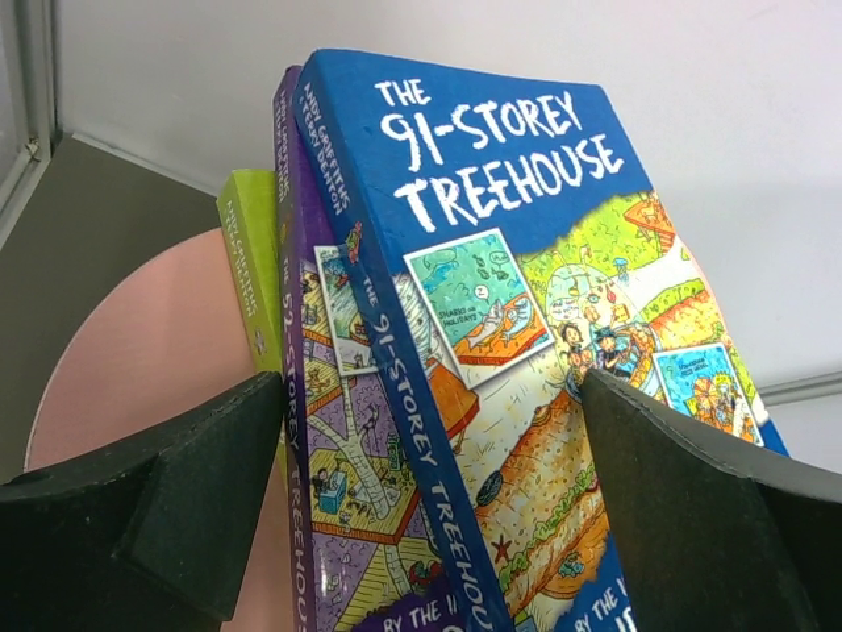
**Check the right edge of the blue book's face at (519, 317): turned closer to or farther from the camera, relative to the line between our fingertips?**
Farther from the camera

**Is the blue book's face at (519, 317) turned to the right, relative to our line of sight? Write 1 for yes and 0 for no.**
1

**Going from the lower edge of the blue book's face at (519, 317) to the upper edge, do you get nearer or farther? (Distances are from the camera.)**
Farther

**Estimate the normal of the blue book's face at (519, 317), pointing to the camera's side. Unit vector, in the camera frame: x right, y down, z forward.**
(0.44, -0.28, -0.85)

